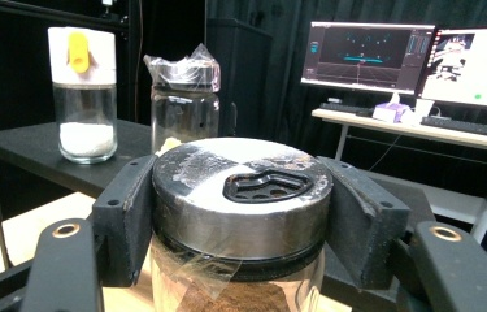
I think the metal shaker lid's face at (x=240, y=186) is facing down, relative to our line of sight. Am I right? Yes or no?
No
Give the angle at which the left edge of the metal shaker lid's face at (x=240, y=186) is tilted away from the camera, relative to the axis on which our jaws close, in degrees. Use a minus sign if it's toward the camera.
-1
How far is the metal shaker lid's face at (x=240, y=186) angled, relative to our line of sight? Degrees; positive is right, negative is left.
8
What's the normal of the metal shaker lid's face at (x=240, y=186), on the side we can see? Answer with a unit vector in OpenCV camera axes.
(0.07, -0.91, -0.42)
